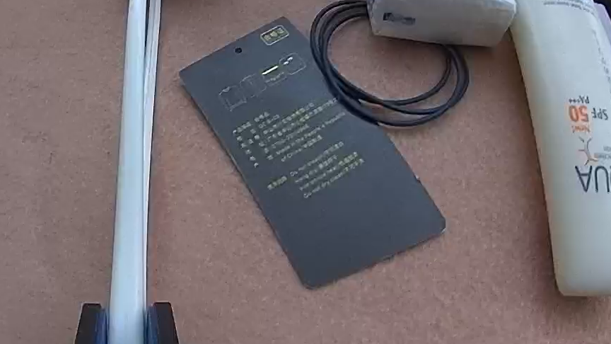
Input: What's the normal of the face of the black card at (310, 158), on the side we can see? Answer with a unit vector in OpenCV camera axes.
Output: x=-0.03, y=-0.36, z=-0.93
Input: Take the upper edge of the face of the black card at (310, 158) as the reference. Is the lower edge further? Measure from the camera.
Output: No.
